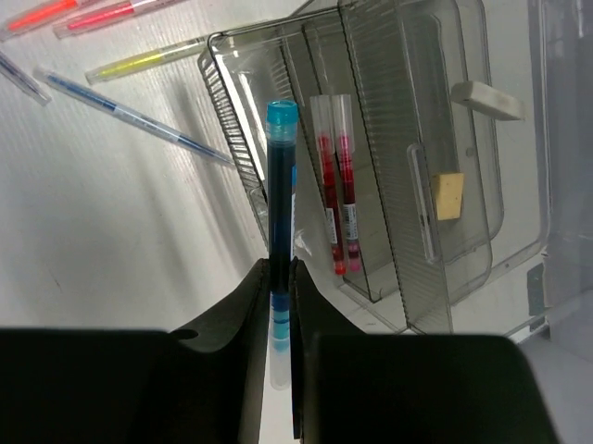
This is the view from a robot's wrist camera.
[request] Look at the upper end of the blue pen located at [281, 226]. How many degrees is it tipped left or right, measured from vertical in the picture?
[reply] 1° right.
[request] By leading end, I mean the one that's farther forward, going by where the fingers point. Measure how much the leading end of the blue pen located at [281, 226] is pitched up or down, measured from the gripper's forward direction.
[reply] 70° up.
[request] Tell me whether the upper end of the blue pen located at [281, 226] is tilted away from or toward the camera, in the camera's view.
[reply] Toward the camera.
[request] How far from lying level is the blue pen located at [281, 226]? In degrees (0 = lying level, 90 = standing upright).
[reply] 16°.
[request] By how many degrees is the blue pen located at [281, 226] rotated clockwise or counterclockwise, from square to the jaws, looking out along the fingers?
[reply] 2° clockwise.
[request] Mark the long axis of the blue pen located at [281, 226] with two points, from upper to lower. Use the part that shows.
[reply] [282, 101] and [279, 351]
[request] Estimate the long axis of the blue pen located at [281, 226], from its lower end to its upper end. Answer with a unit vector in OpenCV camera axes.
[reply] (0.03, -0.86, -0.50)
